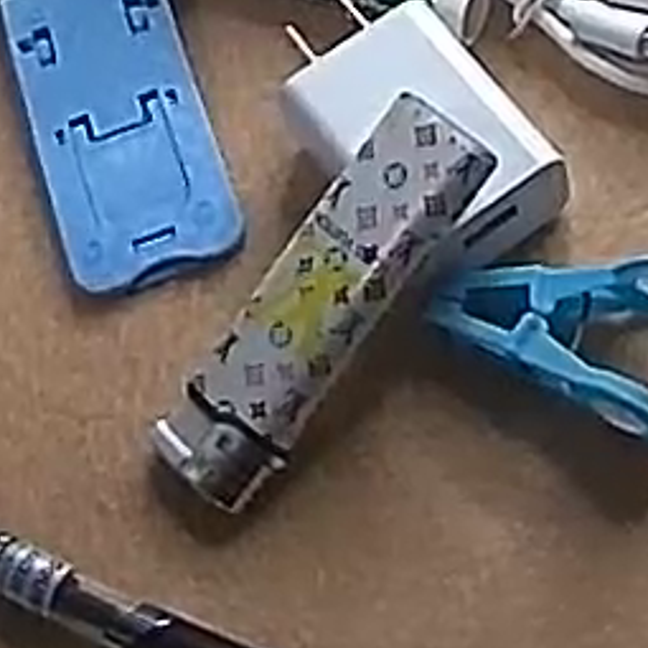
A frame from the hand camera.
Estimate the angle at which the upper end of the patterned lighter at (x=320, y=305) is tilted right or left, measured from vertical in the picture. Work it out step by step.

Ends: upper (x=456, y=124); lower (x=184, y=484)
Result: 37° right

